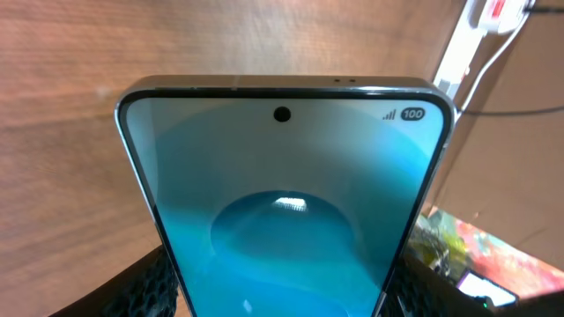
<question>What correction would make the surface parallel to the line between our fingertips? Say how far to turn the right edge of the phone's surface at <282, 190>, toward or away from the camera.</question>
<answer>turn it 2° away from the camera</answer>
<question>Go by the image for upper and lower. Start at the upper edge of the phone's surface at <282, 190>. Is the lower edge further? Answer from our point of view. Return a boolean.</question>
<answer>true</answer>
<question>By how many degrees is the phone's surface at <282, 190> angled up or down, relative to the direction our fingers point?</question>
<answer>5° down</answer>
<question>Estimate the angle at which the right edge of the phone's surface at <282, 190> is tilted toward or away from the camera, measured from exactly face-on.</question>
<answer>2° toward</answer>
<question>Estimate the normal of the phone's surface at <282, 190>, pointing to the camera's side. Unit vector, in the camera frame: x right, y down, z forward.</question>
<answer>[-0.03, 0.52, -0.86]</answer>
